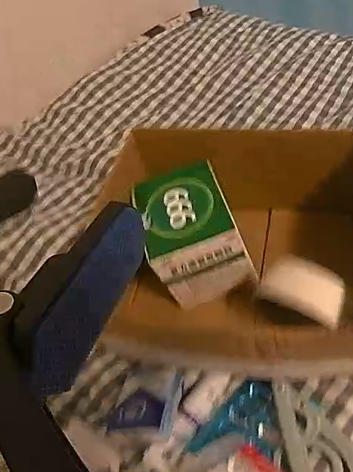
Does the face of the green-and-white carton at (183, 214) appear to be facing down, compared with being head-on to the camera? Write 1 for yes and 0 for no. 0
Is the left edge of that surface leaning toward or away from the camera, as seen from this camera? away
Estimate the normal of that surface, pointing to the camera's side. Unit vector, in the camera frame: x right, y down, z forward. [-0.31, -0.55, -0.78]
